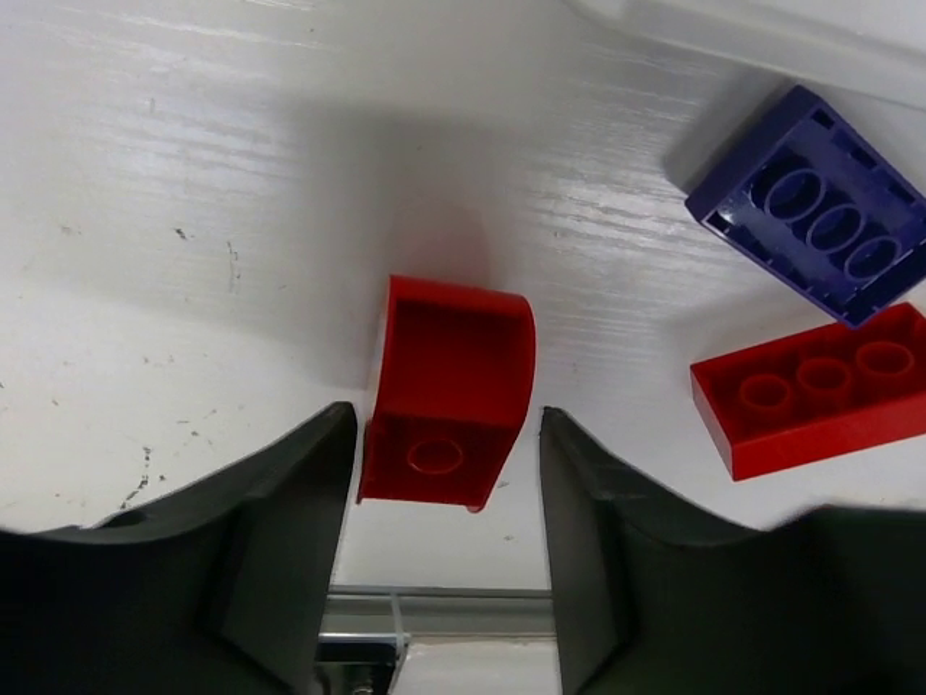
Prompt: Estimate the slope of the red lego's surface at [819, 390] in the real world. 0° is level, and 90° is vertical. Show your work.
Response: Normal (right, down, forward): x=-0.32, y=-0.67, z=-0.66
Up: x=0.07, y=0.66, z=-0.74
Result: 89 degrees

